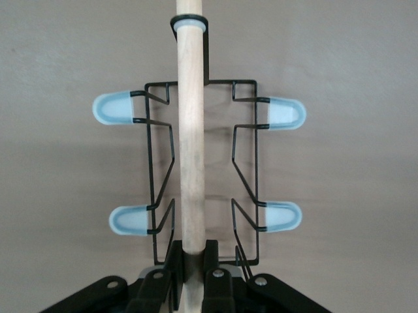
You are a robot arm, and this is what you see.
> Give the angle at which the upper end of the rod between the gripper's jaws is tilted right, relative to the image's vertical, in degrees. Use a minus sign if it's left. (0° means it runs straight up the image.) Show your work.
Ends: upper (190, 25); lower (194, 312)
Result: -1
